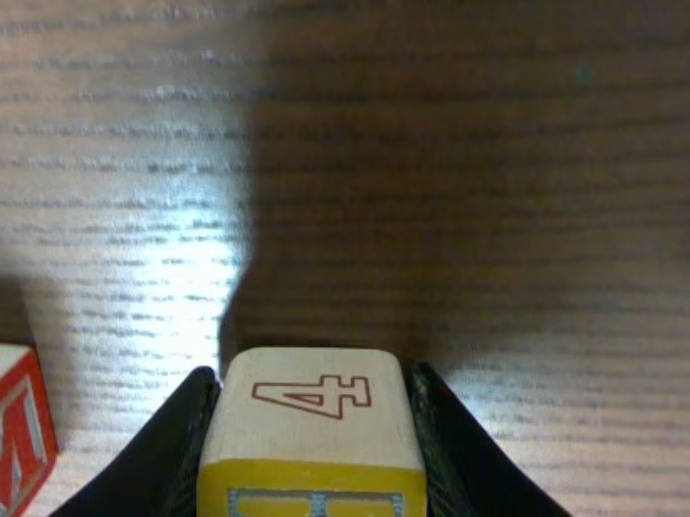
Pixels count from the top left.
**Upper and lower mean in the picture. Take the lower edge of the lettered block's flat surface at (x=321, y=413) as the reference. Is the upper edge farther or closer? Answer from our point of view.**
farther

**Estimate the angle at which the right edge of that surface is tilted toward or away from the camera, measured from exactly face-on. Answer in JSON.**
{"direction": "away", "degrees": 3}

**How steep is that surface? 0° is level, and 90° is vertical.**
87°

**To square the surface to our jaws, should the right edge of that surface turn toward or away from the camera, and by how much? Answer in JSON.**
{"turn": "none", "degrees": 0}

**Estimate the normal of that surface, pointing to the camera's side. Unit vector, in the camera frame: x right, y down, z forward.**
x=0.04, y=-0.93, z=-0.37

